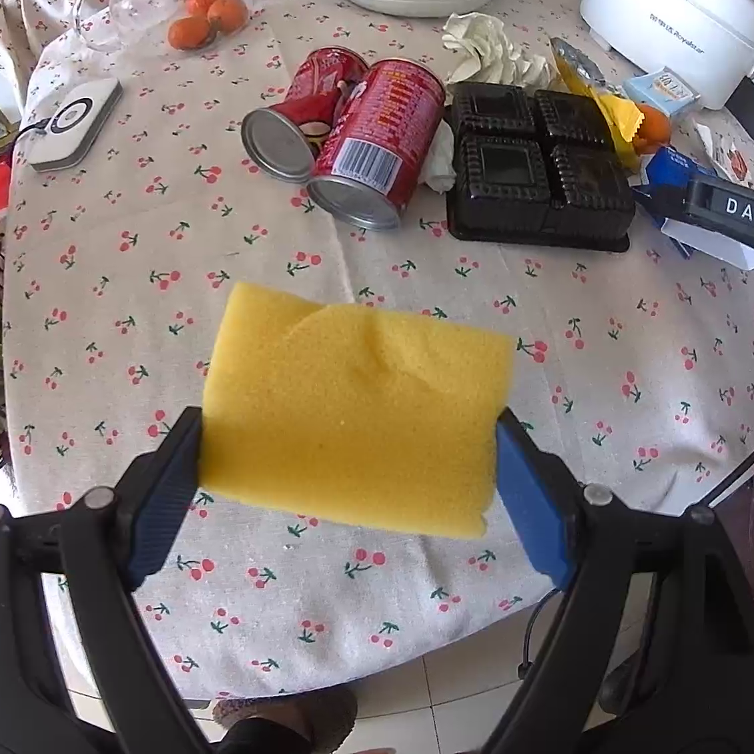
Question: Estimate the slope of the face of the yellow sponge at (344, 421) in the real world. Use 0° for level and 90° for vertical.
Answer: 10°

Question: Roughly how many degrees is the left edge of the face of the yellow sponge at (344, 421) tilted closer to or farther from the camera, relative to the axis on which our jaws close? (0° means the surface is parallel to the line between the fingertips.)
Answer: 1° closer

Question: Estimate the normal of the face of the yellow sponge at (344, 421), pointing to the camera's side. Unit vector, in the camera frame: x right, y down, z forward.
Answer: (0.11, -0.05, -0.99)

